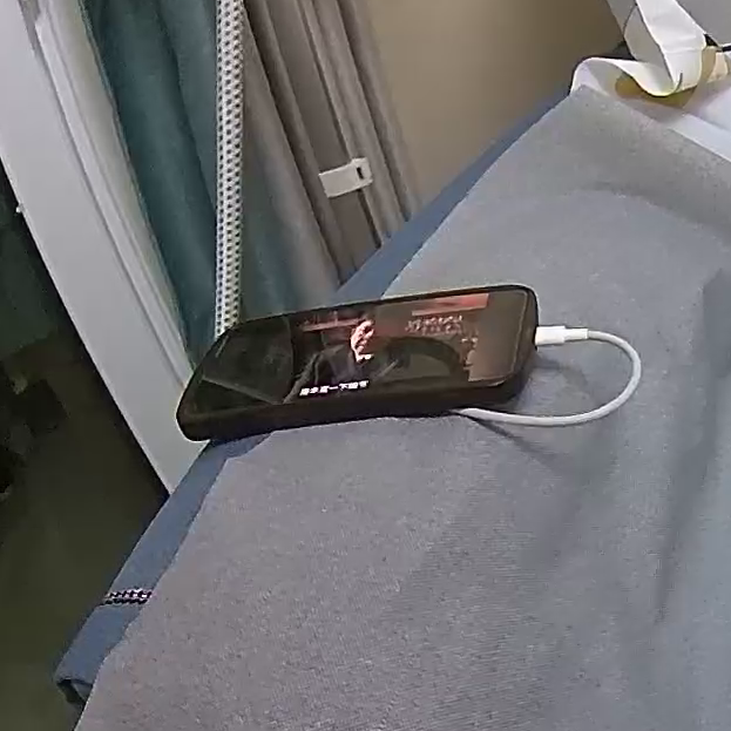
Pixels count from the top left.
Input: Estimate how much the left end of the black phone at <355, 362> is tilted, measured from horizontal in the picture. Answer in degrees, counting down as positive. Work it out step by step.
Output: Ends: left <175, 396>; right <539, 337>
Result: 9
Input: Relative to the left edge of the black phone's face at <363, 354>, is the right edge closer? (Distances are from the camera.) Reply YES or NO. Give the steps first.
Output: Normal (right, down, forward): (-0.26, -0.80, -0.54)
Result: YES
